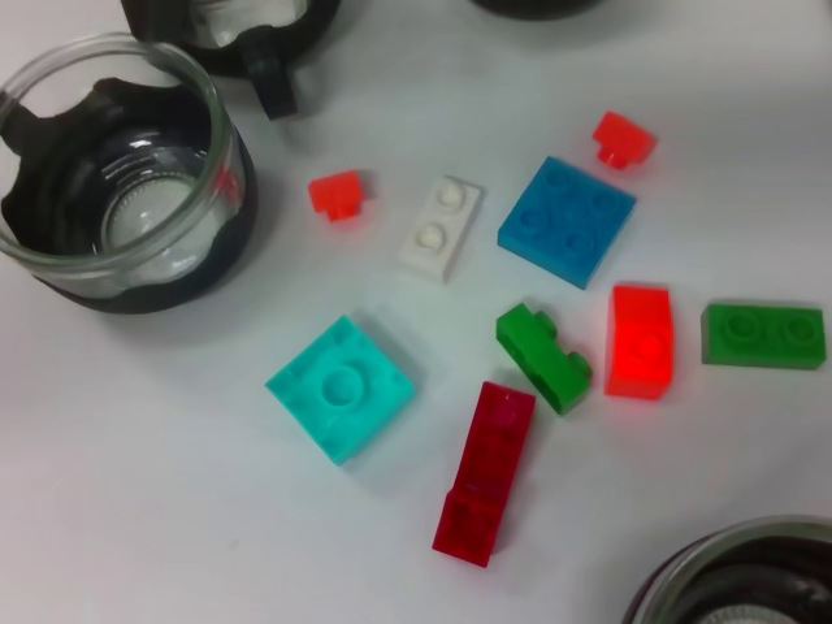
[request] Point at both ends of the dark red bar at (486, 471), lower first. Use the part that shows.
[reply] (458, 558) and (514, 388)
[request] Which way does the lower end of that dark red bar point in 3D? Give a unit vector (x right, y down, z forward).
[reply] x=-0.34, y=0.89, z=-0.31
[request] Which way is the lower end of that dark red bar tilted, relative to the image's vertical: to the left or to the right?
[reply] to the left
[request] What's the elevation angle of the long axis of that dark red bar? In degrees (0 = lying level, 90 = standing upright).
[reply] 1 degree
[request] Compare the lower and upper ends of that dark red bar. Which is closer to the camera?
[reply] the lower end
